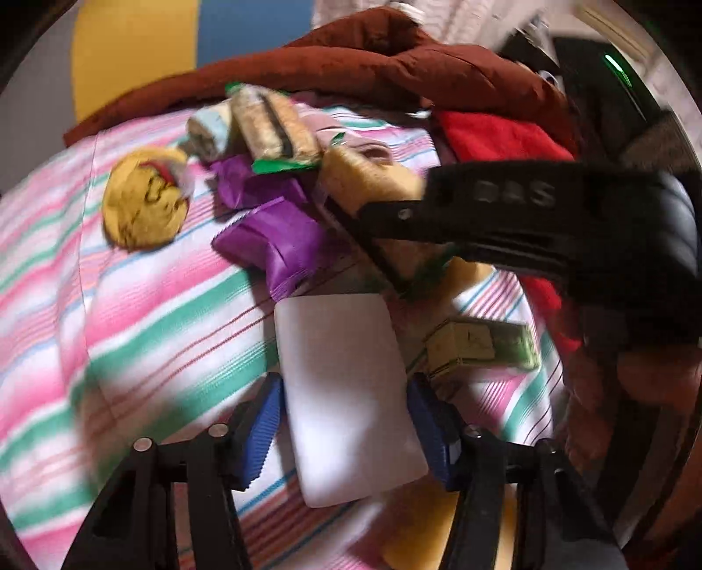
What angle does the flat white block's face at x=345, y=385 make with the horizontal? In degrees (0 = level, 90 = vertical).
5°
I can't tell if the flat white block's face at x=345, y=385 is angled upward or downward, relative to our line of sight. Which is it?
upward
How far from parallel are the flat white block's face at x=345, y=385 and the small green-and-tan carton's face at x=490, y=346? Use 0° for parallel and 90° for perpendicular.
4°
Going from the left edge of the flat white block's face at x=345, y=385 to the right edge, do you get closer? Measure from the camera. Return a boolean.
false
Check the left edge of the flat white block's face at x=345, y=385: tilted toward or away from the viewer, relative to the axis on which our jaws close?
toward the viewer
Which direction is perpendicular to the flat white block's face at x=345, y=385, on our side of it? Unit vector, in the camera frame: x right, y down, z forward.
[0.20, -0.55, -0.81]
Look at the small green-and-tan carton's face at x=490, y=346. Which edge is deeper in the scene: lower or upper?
the upper edge
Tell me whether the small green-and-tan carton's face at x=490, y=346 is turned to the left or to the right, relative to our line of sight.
to the right
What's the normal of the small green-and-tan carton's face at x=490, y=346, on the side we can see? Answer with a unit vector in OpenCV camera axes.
[0.25, -0.50, -0.83]
